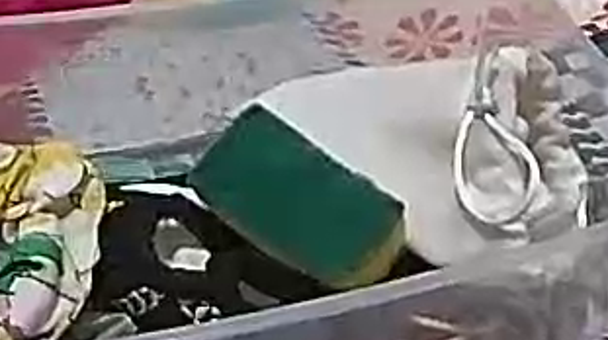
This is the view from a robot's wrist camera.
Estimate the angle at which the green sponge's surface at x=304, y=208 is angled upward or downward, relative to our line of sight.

Up by 11 degrees.

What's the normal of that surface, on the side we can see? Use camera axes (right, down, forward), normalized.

x=-0.10, y=-0.21, z=-0.97

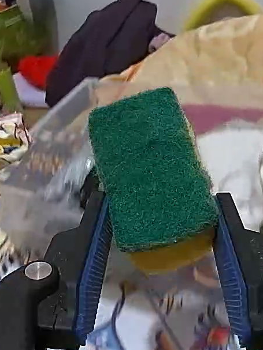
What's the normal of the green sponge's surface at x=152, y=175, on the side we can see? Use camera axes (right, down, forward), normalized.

x=-0.25, y=-0.39, z=-0.88

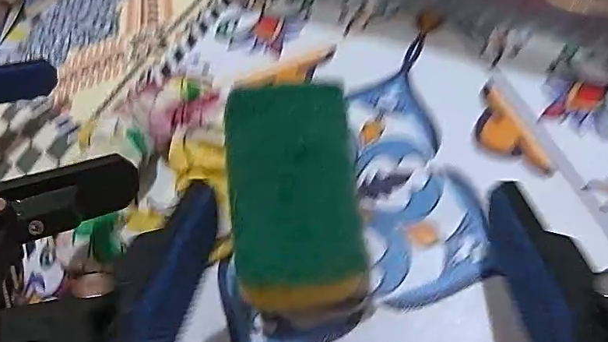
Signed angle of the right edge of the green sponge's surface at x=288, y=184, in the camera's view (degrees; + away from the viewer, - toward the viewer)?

-7

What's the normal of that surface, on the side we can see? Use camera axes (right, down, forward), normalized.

x=-0.09, y=-0.45, z=-0.89

